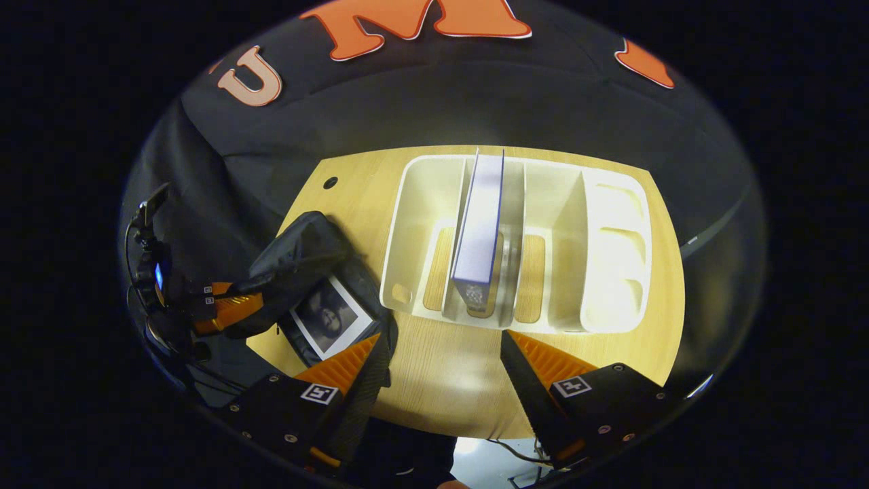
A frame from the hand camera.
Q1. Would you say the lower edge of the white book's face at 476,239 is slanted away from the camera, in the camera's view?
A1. no

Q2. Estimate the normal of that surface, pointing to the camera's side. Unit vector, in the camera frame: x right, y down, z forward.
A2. [-0.06, -0.47, -0.88]

